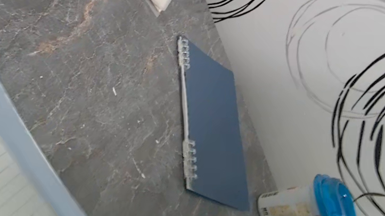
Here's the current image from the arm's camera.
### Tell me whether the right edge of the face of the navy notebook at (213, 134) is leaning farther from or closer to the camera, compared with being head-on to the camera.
Farther.

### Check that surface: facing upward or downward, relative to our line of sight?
Up.

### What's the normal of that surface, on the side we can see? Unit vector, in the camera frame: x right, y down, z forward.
(0.84, -0.23, -0.50)

